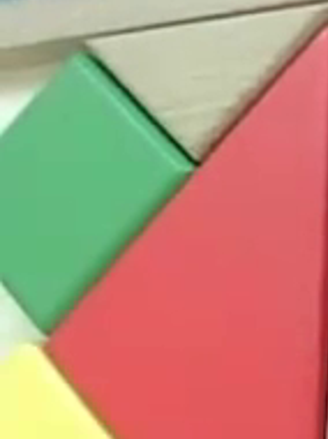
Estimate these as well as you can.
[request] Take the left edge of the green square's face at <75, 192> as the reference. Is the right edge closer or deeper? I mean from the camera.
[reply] Closer.
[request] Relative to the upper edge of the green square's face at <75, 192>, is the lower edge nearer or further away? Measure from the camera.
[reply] Nearer.
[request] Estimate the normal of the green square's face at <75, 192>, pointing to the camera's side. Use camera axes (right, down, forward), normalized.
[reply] [-0.63, -0.23, -0.74]
